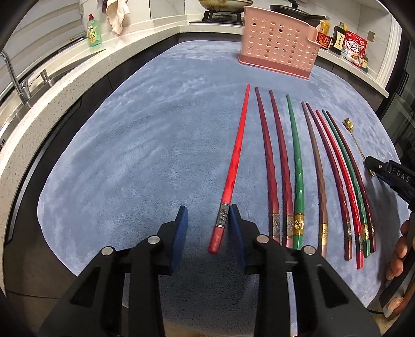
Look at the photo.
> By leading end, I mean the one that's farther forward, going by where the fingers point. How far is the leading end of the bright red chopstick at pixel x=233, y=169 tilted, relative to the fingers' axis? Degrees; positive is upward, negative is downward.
42
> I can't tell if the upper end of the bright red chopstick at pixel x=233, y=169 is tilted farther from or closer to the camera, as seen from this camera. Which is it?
Farther.
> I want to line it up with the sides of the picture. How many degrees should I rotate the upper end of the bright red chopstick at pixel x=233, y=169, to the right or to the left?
Turn it 12° left.
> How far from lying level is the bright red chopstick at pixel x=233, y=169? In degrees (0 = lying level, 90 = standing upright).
0°.
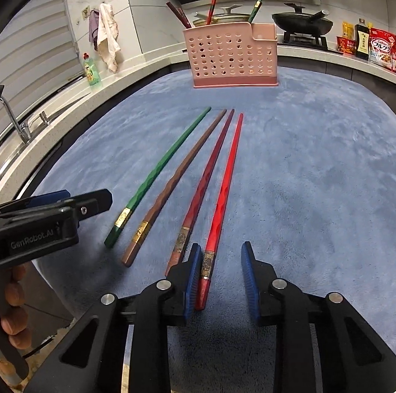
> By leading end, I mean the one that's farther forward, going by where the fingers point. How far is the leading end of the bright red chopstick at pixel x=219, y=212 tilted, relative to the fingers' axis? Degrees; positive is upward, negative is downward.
38
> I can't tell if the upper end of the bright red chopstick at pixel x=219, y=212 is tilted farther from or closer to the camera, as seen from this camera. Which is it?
Farther.
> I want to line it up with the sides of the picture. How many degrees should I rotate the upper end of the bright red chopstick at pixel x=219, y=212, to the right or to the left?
Turn it 13° left.
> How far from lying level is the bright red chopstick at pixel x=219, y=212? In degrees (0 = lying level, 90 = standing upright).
1°.
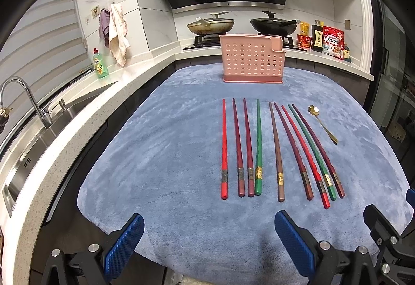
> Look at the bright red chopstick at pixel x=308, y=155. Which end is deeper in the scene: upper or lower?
Upper.
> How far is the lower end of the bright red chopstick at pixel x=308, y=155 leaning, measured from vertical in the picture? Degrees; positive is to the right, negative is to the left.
24
